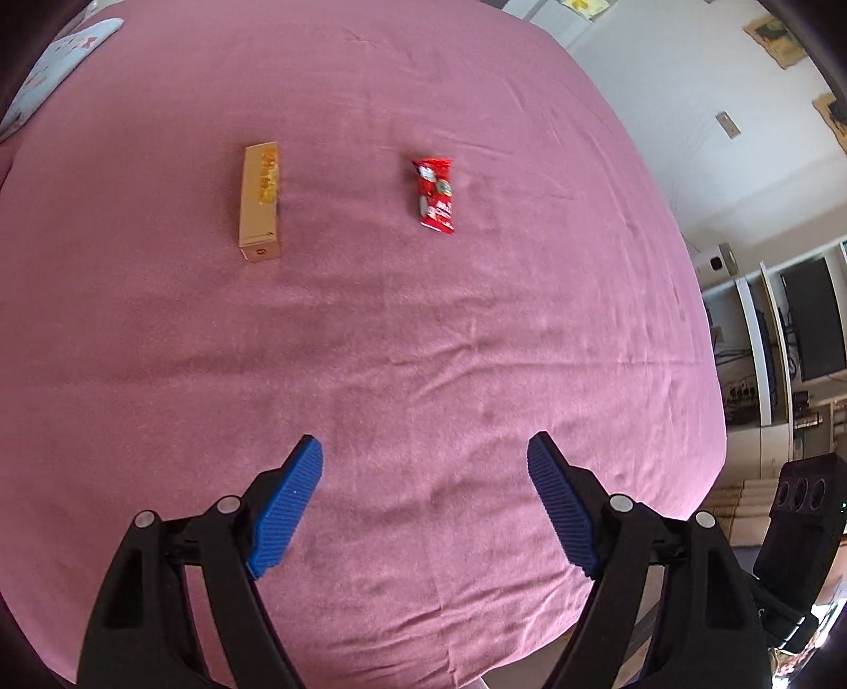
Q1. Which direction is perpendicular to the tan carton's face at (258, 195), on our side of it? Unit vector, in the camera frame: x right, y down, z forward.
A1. (0.26, -0.19, -0.95)

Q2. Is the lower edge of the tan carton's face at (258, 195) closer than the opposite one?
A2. yes

